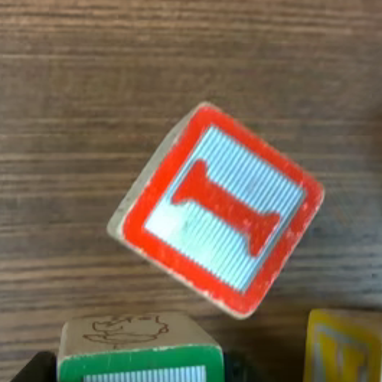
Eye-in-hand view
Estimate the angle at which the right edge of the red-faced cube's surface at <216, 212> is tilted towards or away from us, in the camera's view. away by 15°
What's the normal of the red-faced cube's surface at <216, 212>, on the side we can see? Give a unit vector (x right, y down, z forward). [0.21, -0.05, -0.98]
